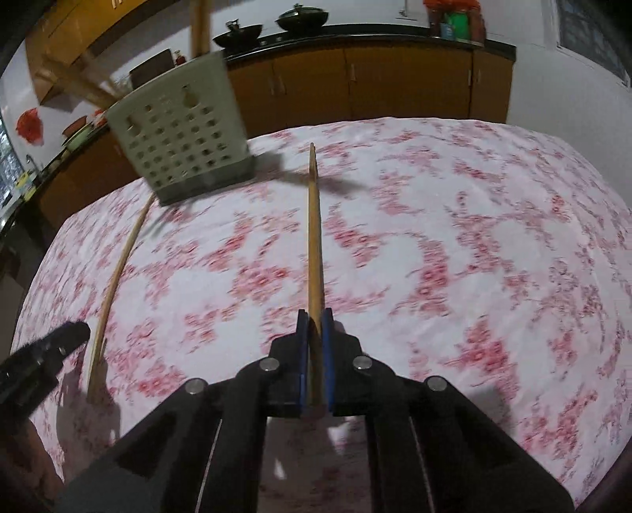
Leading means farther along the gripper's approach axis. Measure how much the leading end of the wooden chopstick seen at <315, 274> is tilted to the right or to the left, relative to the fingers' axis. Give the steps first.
Ends: upper <313, 143>; lower <316, 405>
Axis, lower to upper (right, down, forward): x=-0.01, y=-0.76, z=0.65
Fingers: x=-0.01, y=-0.25, z=0.97
Result: 1° left
